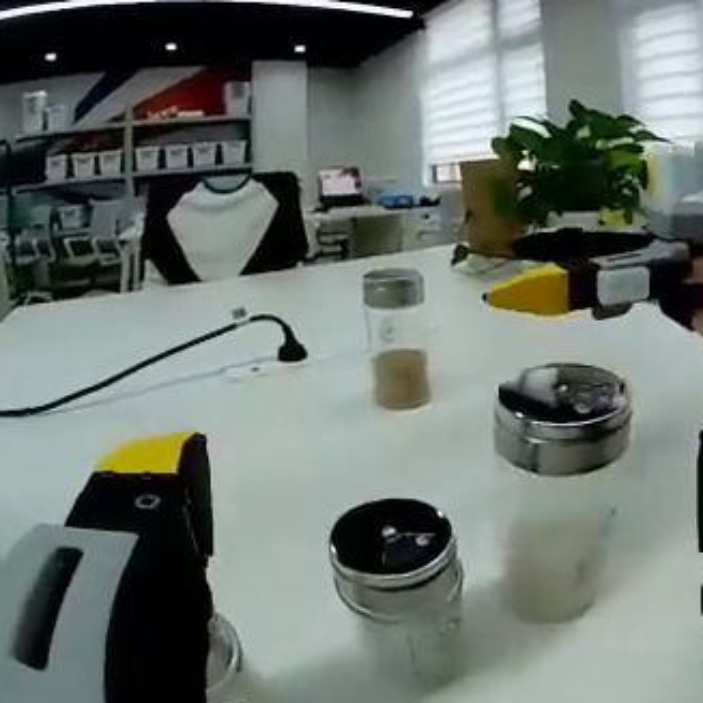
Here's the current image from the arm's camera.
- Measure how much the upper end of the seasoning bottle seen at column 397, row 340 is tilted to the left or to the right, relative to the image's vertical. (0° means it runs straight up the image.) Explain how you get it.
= Ends: upper column 388, row 270; lower column 406, row 409
Result: 7 degrees left
